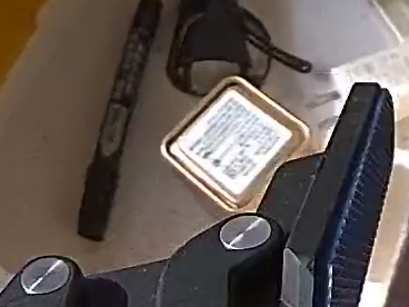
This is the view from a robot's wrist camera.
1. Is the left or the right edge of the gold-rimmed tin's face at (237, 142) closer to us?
Right
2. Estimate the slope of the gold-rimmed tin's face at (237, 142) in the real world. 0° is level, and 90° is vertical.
1°
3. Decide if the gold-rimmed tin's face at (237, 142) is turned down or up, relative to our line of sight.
Up
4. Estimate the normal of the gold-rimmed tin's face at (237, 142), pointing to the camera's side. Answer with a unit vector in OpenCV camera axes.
[-0.24, -0.44, -0.86]
